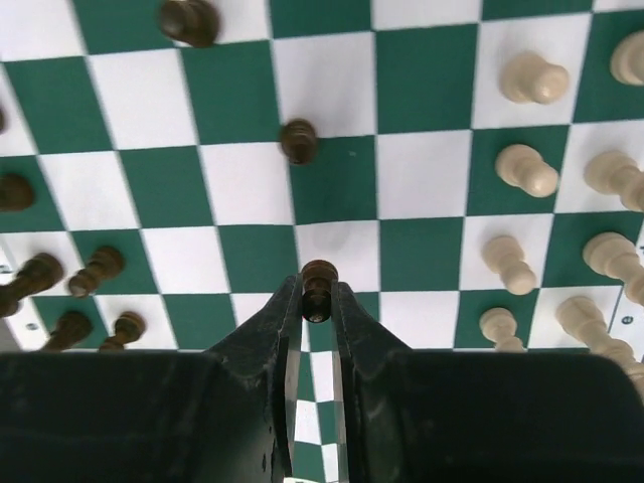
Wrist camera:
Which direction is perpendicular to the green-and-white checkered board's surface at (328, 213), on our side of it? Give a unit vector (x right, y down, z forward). (-0.08, 0.45, -0.89)
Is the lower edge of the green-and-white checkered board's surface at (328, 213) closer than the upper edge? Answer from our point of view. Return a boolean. False
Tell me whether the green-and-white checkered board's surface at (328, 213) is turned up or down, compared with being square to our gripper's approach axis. Up
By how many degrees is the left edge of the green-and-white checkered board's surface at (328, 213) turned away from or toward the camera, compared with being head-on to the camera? Away by 4 degrees
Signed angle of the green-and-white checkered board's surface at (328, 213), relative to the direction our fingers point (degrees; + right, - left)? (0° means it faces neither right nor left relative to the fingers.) -5
